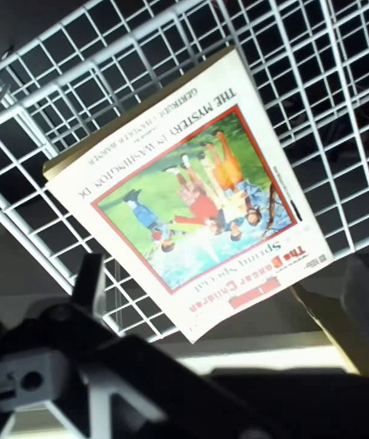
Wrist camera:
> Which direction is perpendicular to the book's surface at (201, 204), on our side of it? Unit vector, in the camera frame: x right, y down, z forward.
x=0.24, y=0.55, z=-0.80
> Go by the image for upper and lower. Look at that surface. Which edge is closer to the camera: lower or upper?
The upper edge
